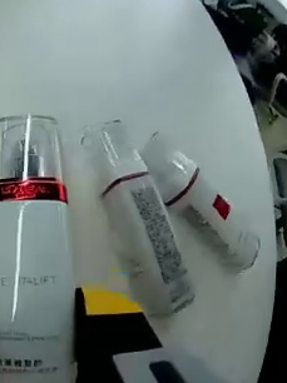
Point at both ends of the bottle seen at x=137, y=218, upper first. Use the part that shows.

x=100, y=122 and x=165, y=316

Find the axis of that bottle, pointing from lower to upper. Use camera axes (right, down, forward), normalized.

(-0.36, -0.91, 0.18)

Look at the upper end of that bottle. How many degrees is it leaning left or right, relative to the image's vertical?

Left by 18°.

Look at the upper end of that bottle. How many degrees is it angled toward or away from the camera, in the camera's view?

Away by 7°.

